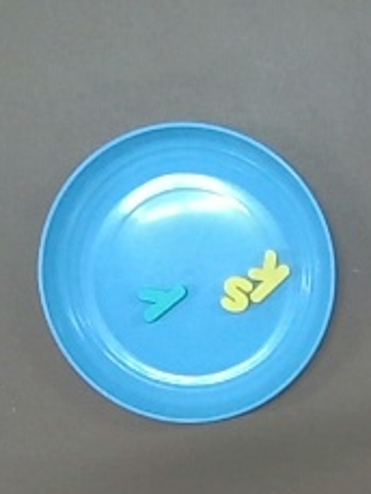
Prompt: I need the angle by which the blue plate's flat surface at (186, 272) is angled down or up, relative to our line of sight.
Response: Down by 3 degrees.

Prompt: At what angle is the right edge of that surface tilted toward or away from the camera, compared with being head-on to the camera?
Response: Toward by 6 degrees.

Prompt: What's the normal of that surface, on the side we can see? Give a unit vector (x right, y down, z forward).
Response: [-0.11, 0.01, -0.99]

